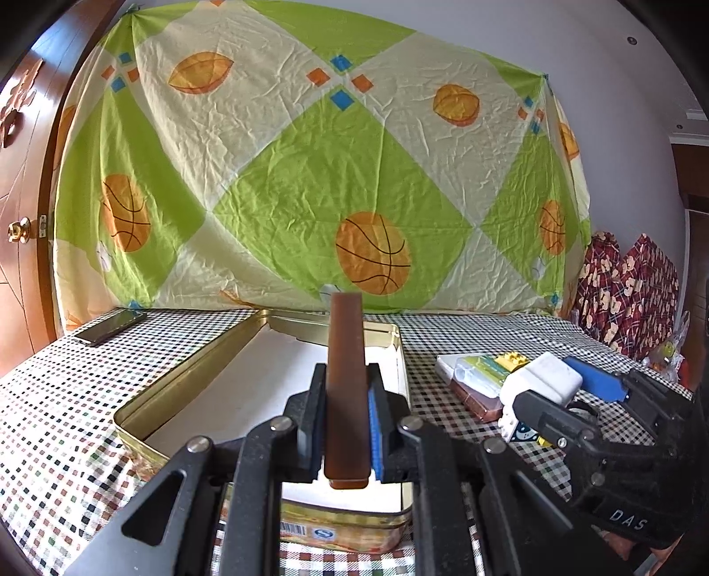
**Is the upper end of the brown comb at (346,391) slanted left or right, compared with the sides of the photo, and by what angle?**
1 degree left

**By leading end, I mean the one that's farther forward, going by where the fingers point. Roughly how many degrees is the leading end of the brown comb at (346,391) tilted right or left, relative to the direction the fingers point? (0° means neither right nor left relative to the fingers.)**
1 degree left

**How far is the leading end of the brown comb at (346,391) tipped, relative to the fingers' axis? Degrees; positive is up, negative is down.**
31

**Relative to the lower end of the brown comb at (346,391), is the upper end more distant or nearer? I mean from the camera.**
more distant

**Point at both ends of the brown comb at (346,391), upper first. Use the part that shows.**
(345,292) and (348,489)

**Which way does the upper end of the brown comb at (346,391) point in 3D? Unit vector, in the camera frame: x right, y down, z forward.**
[-0.04, -0.69, 0.72]

